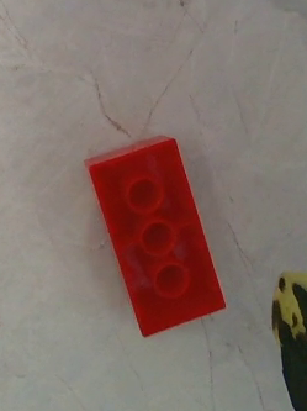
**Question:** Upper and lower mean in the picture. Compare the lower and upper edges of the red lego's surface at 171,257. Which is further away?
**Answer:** The lower edge

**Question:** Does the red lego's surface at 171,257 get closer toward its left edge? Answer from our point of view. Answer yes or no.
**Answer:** Yes

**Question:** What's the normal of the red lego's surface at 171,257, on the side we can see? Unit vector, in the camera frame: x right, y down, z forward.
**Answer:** [0.19, 0.21, -0.96]

